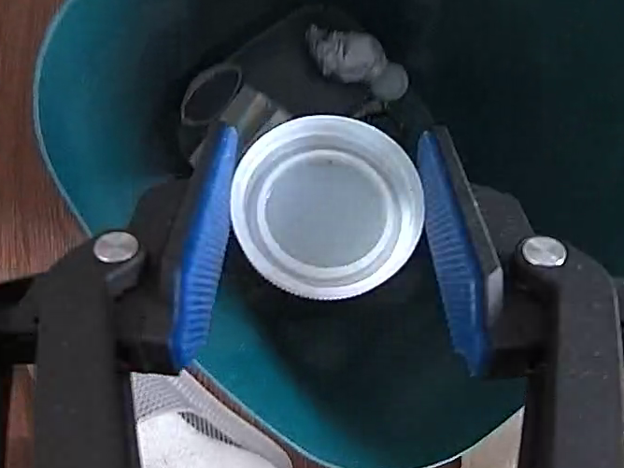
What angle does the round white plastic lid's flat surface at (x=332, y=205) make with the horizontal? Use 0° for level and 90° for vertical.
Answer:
6 degrees.
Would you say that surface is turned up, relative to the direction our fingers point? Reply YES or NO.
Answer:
YES
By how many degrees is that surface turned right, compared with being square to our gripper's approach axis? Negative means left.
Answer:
4
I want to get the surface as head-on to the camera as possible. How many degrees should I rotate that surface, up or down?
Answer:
Turn it up by 5 degrees.
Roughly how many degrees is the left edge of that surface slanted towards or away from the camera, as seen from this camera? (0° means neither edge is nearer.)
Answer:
Towards the camera by 4 degrees.
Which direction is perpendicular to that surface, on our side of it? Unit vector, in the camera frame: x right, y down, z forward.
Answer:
(0.04, 0.13, -0.99)
